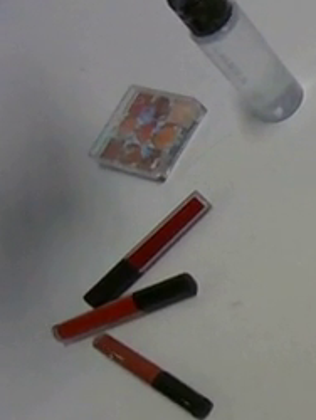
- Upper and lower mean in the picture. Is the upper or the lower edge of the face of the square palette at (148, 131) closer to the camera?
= Lower.
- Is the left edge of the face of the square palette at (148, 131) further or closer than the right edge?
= Further.
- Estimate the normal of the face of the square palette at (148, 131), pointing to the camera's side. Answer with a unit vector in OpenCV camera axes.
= (-0.63, -0.53, -0.56)
